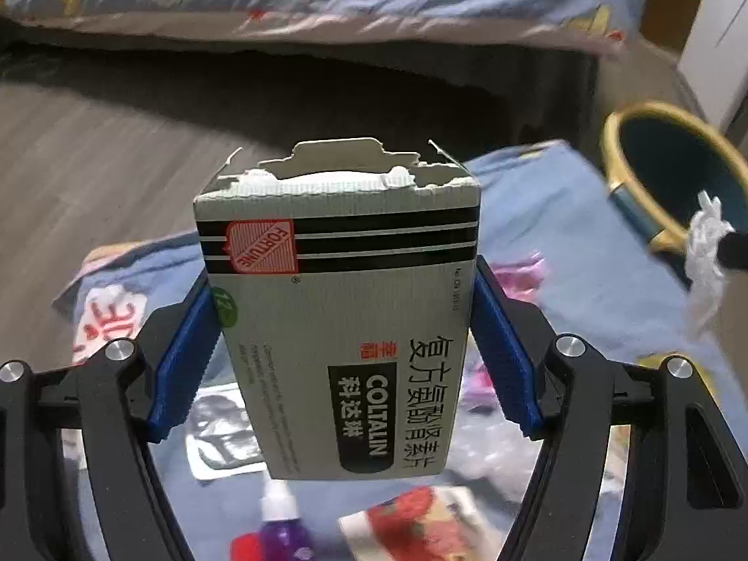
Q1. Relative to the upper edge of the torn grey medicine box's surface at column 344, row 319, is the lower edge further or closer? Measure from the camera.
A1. Further.

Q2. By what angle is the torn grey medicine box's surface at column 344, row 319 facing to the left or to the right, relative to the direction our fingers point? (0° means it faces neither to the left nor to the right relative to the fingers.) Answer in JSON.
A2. {"direction": "none", "degrees": 0}

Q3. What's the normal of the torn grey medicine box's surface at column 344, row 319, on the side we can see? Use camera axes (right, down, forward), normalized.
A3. [0.08, 0.45, -0.89]

